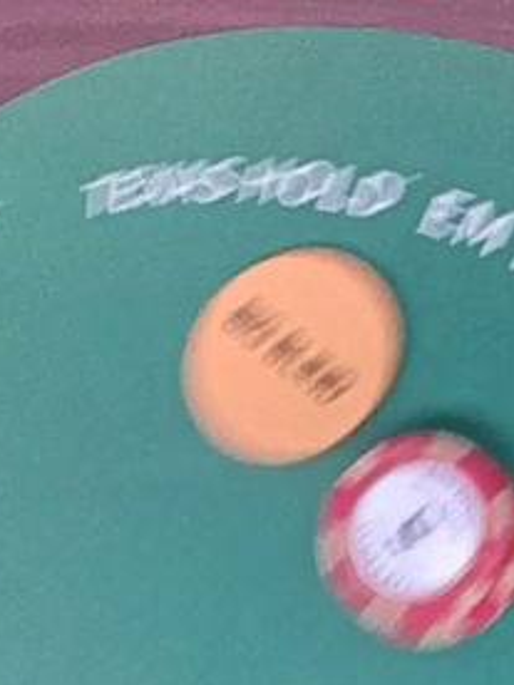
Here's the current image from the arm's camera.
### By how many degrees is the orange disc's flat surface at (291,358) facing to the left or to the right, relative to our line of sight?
to the left by 21°

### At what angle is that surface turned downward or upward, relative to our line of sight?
upward by 15°

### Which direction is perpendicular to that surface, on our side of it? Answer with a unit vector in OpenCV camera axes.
(-0.38, -0.26, -0.89)

